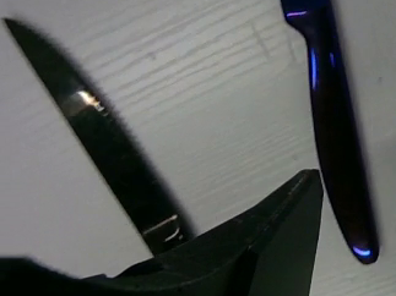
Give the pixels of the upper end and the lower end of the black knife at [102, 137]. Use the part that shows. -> [16, 14] and [178, 246]
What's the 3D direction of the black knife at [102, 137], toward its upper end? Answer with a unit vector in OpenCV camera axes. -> x=-0.54, y=-0.84, z=0.06
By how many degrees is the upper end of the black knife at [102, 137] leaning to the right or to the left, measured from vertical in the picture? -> 35 deg to the left
